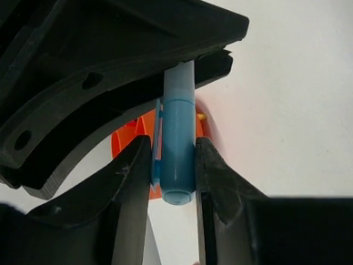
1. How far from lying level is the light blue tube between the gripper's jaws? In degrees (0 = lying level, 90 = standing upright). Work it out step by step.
Ends: upper (179, 60); lower (176, 205)
Axis, lower to upper (right, down, forward): [0.02, -0.91, 0.41]
Up: [-0.93, 0.08, -0.36]
Result: 14 deg
